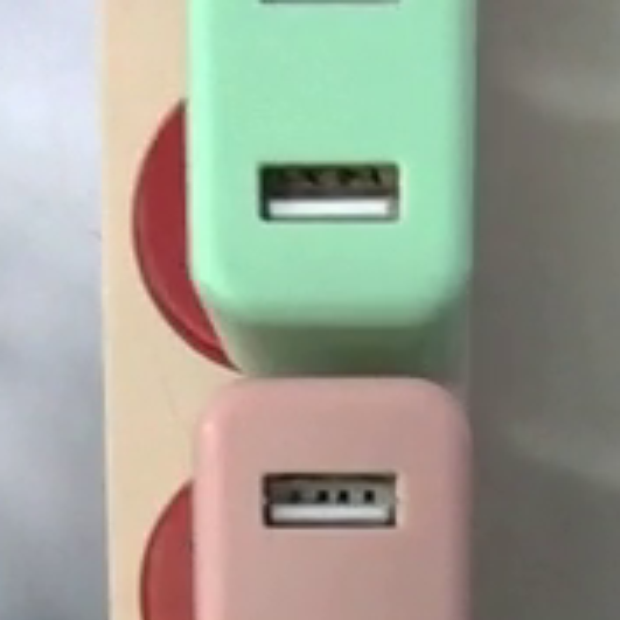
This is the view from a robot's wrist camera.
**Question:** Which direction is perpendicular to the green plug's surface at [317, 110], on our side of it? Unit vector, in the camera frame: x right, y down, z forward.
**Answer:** [-0.08, -0.23, -0.97]

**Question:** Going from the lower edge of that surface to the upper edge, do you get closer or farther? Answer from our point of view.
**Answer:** Farther

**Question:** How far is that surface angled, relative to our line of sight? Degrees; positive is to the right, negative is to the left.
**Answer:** -4

